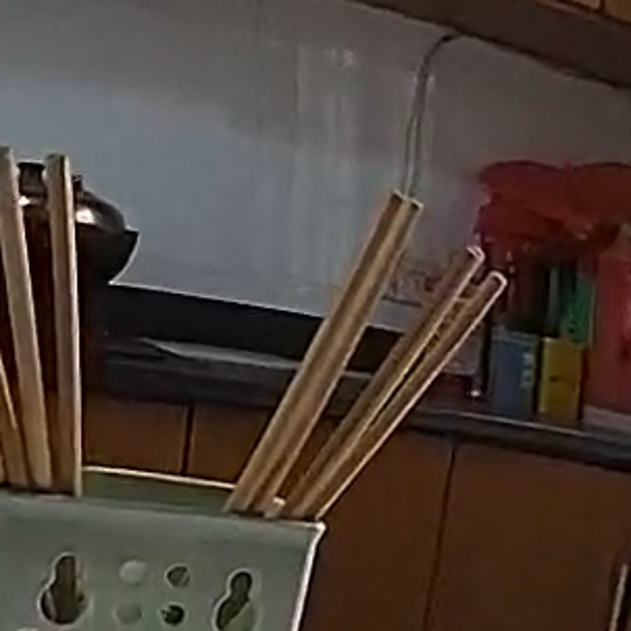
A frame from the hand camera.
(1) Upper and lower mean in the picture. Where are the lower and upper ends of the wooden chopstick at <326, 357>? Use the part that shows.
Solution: <240, 517> and <407, 194>
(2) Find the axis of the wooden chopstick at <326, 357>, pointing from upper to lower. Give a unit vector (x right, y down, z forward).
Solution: (-0.48, 0.87, 0.07)
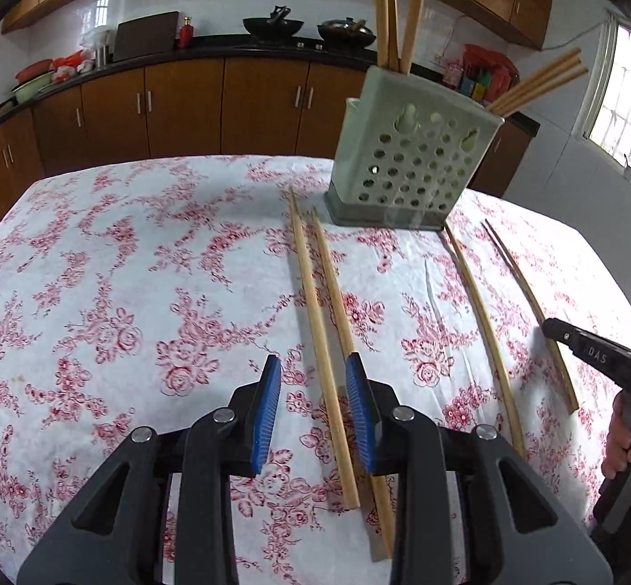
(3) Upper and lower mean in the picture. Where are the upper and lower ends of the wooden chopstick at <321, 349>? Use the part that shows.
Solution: <290, 187> and <353, 508>
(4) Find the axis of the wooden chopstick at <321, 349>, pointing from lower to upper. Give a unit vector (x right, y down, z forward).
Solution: (-0.16, -0.78, 0.60)
